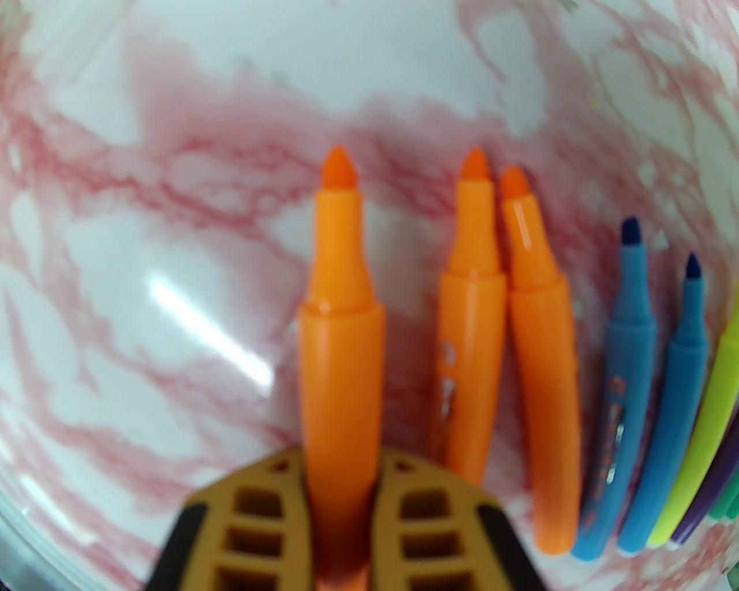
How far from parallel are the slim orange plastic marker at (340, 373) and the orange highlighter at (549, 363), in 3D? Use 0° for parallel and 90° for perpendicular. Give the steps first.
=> Ends: lower (340, 589); upper (341, 147)
Axis, upper to lower (right, down, forward): [-0.02, 0.99, 0.16]
Other ends: upper (506, 167); lower (553, 555)
Other axis, lower to upper: [-0.28, -0.95, -0.16]
Result: 17 degrees.
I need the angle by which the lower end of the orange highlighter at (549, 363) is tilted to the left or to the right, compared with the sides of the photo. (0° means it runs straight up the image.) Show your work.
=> Ends: lower (553, 555); upper (506, 167)
Result: 7 degrees to the right.
